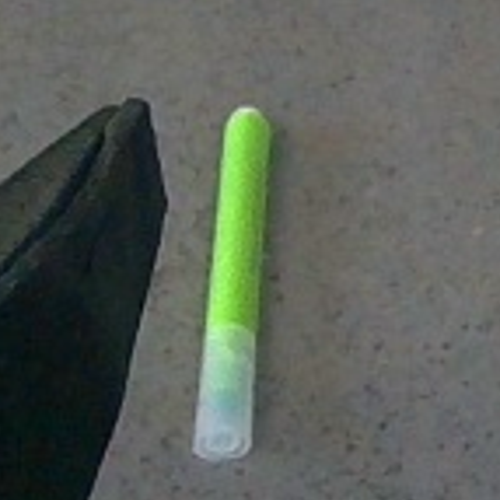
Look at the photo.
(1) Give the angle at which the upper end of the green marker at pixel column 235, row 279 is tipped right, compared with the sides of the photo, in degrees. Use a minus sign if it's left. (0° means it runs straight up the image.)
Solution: 4
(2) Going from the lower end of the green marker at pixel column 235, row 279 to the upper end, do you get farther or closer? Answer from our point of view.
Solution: Farther
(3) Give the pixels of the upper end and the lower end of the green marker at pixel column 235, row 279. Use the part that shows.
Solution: column 248, row 109 and column 222, row 459
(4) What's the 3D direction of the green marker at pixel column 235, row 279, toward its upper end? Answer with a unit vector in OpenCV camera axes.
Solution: (0.03, -0.75, 0.67)
